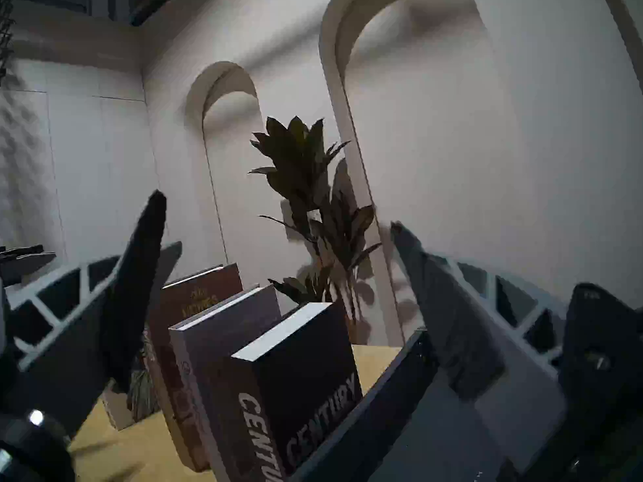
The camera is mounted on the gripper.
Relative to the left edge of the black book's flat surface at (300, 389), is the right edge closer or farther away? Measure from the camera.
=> Farther away
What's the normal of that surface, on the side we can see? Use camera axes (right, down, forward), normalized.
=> [0.81, -0.12, -0.57]
